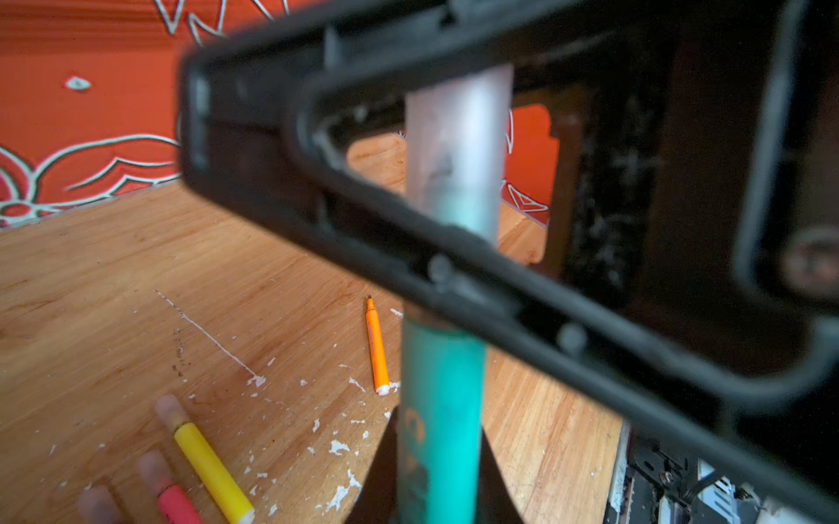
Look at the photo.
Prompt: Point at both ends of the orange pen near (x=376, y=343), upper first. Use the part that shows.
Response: (x=369, y=295) and (x=383, y=395)

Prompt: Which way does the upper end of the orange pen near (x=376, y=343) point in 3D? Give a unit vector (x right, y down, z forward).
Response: x=-0.23, y=-0.75, z=0.62

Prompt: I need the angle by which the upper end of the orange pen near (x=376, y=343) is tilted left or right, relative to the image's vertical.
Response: Left by 8°.

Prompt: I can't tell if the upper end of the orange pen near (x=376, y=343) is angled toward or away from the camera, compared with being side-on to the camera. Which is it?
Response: Away.

